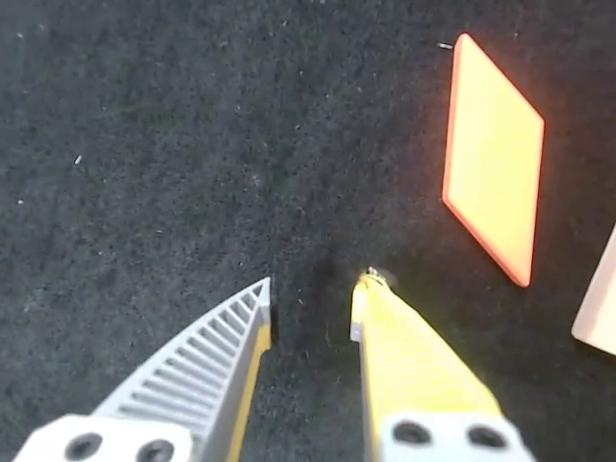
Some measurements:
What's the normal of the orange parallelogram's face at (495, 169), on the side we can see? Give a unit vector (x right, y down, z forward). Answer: x=0.04, y=0.01, z=-1.00
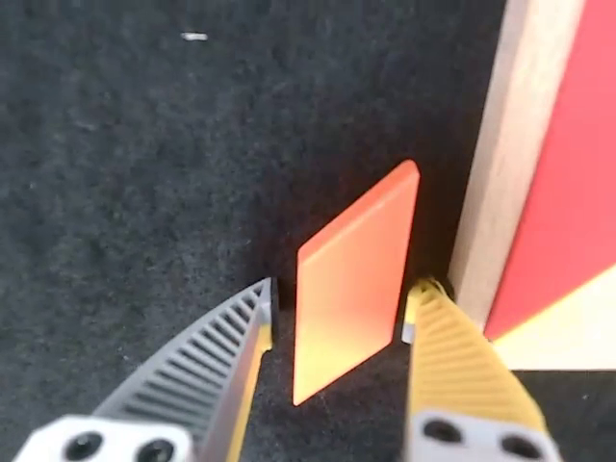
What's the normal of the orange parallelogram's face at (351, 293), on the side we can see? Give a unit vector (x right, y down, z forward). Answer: x=0.08, y=0.49, z=-0.87
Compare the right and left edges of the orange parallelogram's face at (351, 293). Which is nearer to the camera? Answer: left
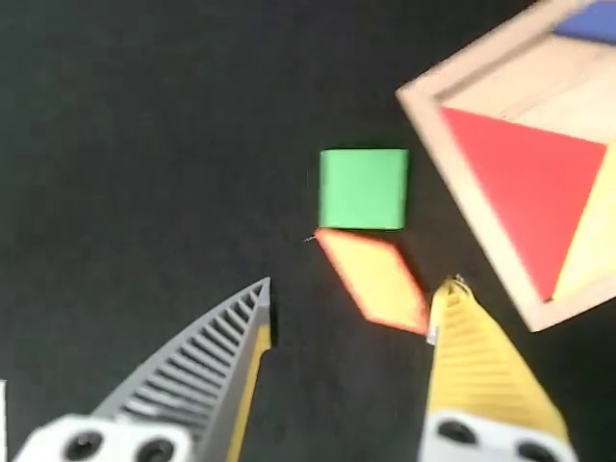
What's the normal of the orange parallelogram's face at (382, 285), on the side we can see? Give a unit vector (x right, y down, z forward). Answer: x=-0.15, y=0.07, z=-0.99
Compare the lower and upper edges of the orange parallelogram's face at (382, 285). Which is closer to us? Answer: upper
